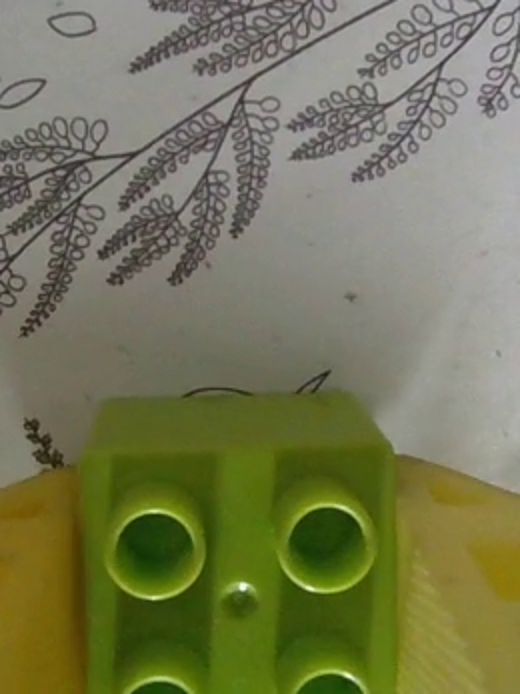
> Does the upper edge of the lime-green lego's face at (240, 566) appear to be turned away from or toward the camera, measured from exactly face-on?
toward
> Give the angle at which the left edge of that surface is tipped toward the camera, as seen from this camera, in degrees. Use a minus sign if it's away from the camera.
3
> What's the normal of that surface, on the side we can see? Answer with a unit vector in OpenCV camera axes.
[0.08, 0.12, -0.99]
